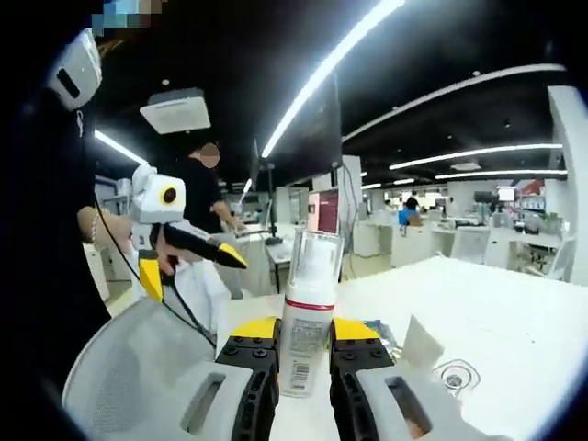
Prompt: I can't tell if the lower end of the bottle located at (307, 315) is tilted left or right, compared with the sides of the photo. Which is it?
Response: Left

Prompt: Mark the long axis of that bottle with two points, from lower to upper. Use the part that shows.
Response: (293, 398) and (319, 230)

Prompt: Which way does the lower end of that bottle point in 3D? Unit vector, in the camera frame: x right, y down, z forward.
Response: (-0.13, 0.99, -0.05)

